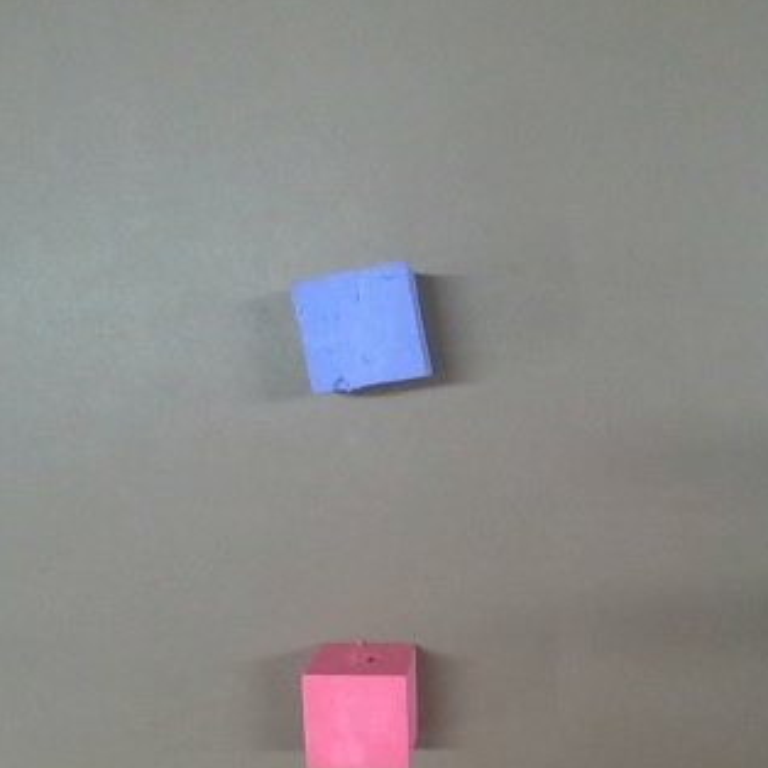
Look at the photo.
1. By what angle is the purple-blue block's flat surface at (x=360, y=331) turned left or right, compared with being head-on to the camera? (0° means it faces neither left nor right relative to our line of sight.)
6° left
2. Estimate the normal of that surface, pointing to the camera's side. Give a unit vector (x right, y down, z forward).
(-0.08, 0.02, -1.00)
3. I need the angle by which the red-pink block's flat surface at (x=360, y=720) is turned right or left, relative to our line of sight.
8° left
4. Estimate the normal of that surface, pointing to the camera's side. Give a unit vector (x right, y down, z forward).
(-0.11, 0.05, -0.99)
